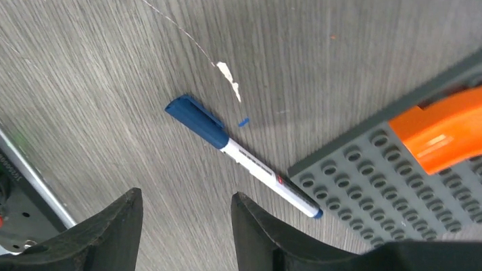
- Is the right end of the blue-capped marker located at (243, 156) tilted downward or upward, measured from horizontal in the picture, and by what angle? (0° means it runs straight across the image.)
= 39 deg downward
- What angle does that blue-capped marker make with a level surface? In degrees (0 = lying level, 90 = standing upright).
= 1 deg
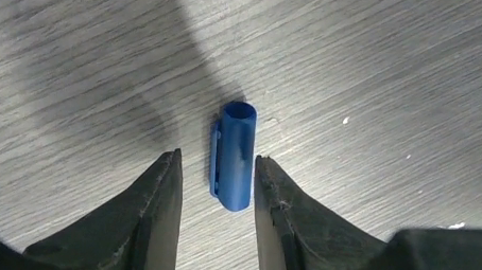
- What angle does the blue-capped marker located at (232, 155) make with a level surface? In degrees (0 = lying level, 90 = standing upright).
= 5 deg
